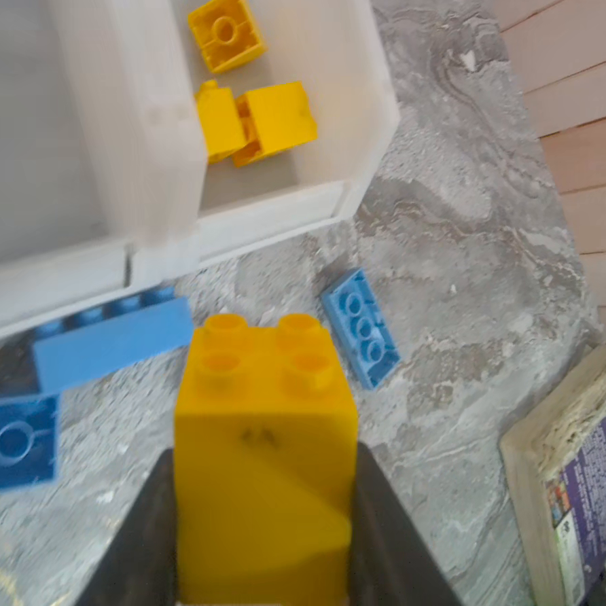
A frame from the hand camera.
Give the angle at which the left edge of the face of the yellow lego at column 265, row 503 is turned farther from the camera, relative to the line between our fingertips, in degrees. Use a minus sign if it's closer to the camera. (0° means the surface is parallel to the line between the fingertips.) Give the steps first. Normal (right, down, forward): x=0.12, y=0.19, z=-0.97
Line between the fingertips: x=1.00, y=-0.01, z=0.10
Result: -1
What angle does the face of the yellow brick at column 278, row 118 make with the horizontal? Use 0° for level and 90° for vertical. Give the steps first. Normal (right, down, forward): x=0.61, y=0.04, z=-0.79
Up: x=0.60, y=0.02, z=-0.80
Result: 1°
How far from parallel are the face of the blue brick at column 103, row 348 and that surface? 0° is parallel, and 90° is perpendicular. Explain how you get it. Normal (right, down, forward): x=0.59, y=0.03, z=-0.81
Other normal: x=0.61, y=0.04, z=-0.79
Result: 2°
